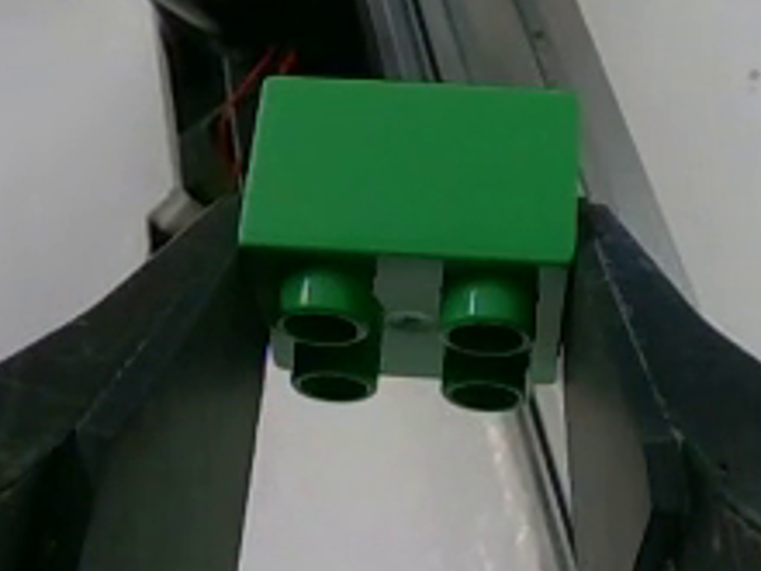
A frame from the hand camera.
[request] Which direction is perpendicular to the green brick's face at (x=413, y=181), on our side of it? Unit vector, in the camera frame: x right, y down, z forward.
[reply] x=-0.03, y=-0.33, z=-0.94
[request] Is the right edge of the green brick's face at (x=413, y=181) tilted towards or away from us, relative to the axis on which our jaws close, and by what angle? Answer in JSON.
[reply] {"direction": "away", "degrees": 2}
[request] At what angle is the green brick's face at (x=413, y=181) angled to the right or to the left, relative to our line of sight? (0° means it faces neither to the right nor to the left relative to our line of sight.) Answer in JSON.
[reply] {"direction": "left", "degrees": 1}
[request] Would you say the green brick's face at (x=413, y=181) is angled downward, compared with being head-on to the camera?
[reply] no
